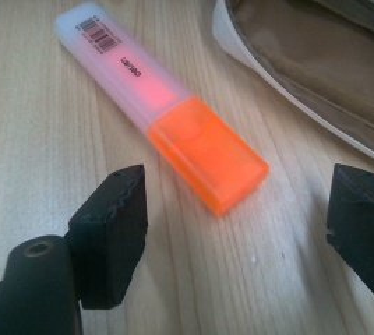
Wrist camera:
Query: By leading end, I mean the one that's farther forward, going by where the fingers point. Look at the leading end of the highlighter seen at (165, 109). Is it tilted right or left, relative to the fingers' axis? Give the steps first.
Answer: Ends: upper (69, 6); lower (246, 195)
Axis, lower to upper (right, down, forward): [-0.61, -0.69, 0.40]
Fingers: [0.07, -0.31, 0.95]
Result: Left.
